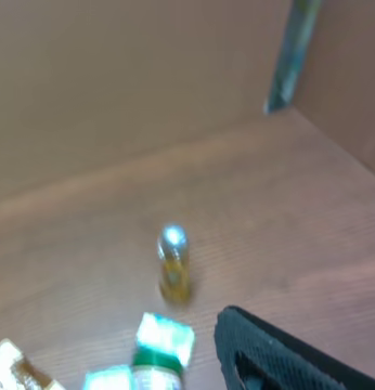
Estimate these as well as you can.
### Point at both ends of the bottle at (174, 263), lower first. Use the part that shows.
(176, 302) and (173, 224)

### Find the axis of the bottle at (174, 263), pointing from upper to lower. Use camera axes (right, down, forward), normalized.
[0.00, 0.71, 0.70]

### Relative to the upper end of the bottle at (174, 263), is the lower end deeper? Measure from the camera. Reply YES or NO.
YES

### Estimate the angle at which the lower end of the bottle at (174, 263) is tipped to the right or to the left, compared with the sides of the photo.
right by 2°

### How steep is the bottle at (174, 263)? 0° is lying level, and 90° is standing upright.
83°

